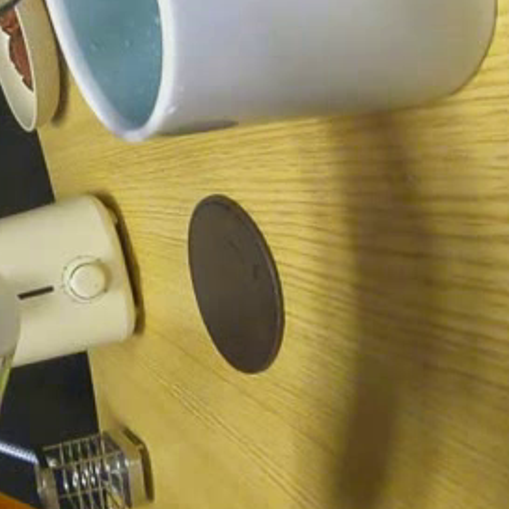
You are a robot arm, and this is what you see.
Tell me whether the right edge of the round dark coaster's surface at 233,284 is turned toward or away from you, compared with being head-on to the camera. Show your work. Normal (right, down, forward): [-0.84, 0.24, -0.49]
Result: toward
